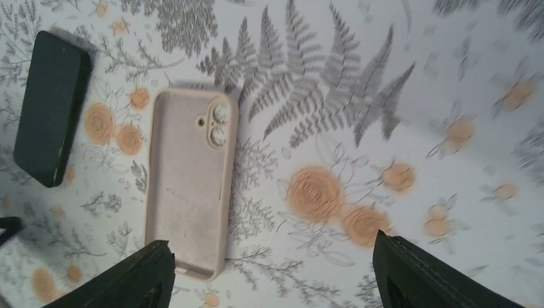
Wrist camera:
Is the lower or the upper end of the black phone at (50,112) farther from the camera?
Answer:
lower
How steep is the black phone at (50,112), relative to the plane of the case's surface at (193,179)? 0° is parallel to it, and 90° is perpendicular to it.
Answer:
1 degree
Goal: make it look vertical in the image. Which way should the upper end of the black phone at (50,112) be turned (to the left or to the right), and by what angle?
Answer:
turn it 11 degrees left
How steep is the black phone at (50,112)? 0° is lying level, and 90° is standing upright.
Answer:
1 degree
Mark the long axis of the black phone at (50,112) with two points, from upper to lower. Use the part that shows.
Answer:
(64,37) and (35,186)
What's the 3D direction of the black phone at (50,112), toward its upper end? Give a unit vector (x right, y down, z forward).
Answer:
(0.35, -0.91, -0.20)
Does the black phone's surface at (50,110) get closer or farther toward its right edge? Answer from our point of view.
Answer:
closer
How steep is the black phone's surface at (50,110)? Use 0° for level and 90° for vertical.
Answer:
1 degree
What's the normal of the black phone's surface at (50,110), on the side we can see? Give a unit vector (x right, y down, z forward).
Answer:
(-0.34, 0.08, -0.94)
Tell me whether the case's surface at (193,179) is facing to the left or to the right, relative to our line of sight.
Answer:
left
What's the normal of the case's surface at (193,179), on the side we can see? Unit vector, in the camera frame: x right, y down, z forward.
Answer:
(-0.35, 0.05, -0.93)
